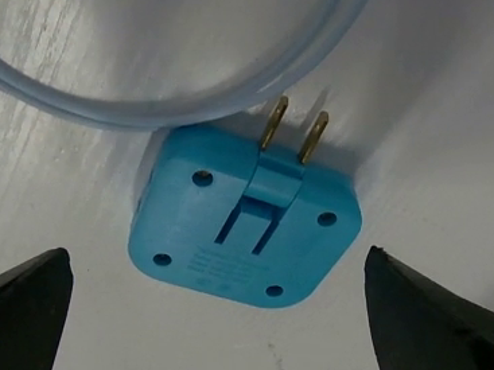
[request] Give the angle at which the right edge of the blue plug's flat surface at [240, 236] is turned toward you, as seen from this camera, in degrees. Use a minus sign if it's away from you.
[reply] -1
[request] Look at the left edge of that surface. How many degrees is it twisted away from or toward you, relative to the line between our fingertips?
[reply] toward by 1°
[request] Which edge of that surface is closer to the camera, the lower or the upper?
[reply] upper
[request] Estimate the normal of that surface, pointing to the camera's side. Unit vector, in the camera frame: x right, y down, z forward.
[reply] x=0.03, y=0.61, z=-0.79
